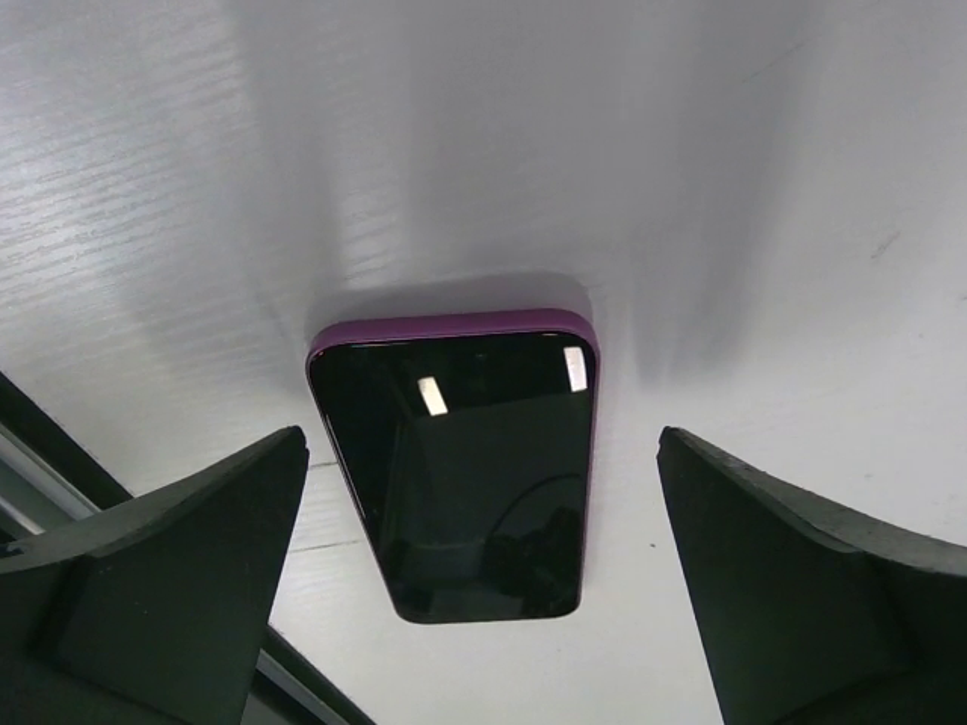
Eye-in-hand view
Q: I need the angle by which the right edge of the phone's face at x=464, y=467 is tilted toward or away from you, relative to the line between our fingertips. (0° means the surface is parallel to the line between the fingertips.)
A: 2 degrees away
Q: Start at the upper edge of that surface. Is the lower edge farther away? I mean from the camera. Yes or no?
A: yes
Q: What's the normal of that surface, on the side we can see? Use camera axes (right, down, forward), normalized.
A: x=0.02, y=0.64, z=-0.77
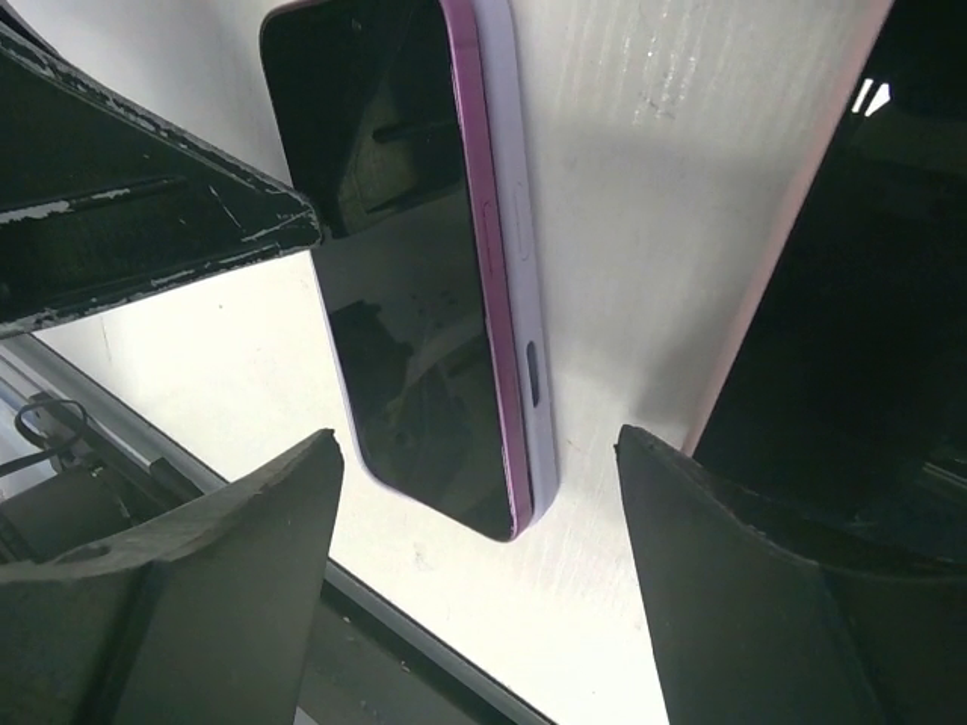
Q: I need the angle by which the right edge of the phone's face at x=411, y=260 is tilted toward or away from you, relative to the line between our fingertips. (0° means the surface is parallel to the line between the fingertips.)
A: 35 degrees toward
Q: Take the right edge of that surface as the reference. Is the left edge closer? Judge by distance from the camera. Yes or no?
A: no
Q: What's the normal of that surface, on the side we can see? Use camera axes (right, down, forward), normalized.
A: x=-0.57, y=0.39, z=-0.72
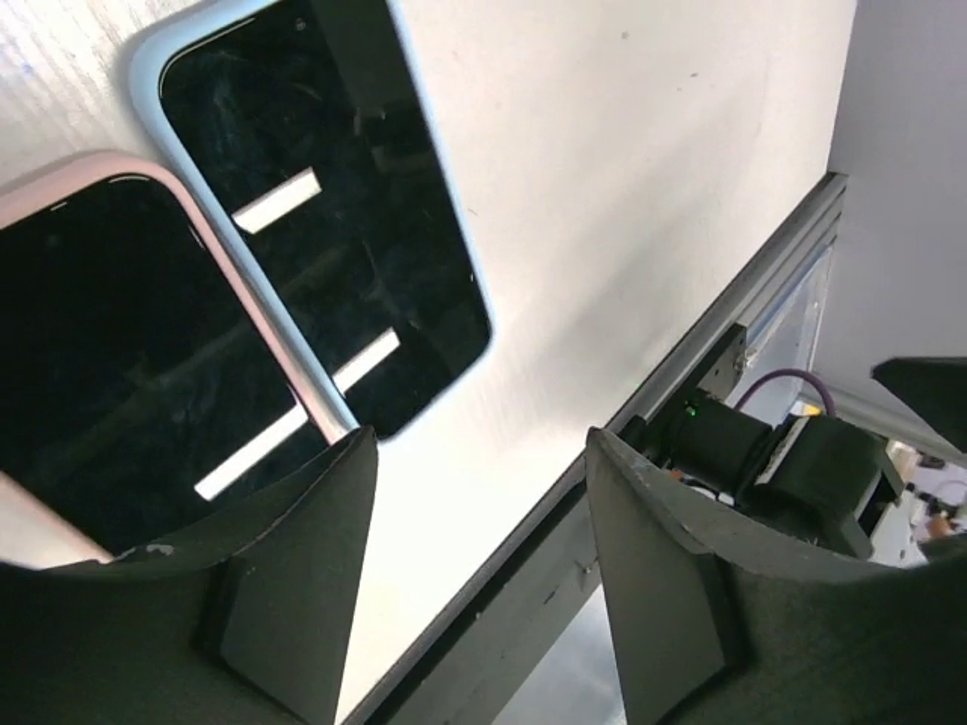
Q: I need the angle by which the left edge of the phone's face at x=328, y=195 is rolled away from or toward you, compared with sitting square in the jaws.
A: 45 degrees toward
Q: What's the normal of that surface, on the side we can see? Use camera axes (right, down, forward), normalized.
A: x=0.70, y=0.37, z=-0.61
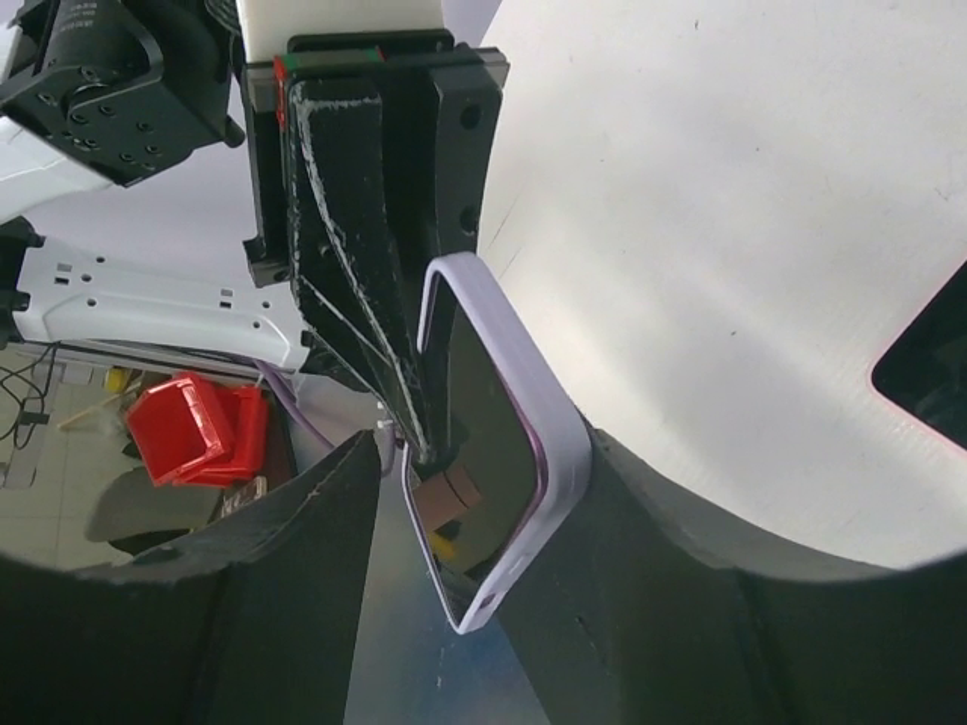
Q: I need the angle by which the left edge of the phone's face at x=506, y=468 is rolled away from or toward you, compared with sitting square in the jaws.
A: 63 degrees away
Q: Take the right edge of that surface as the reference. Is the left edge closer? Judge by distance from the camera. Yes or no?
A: no
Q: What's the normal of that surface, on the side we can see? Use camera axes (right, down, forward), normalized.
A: x=-0.90, y=0.20, z=-0.40
